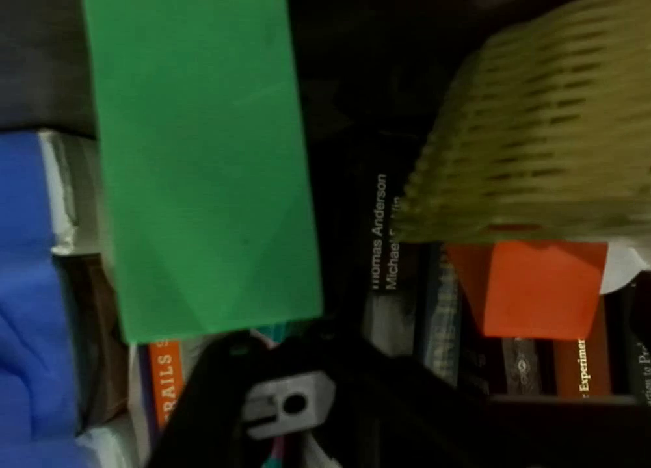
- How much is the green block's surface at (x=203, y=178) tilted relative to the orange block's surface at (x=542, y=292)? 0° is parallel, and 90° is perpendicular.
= 21 deg
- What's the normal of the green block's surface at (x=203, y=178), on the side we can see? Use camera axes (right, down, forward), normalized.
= [0.05, 0.00, -1.00]
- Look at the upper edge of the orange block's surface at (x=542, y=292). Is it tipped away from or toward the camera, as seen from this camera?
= Toward the camera
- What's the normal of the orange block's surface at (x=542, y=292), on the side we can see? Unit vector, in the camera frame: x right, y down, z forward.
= [-0.16, 0.30, -0.94]
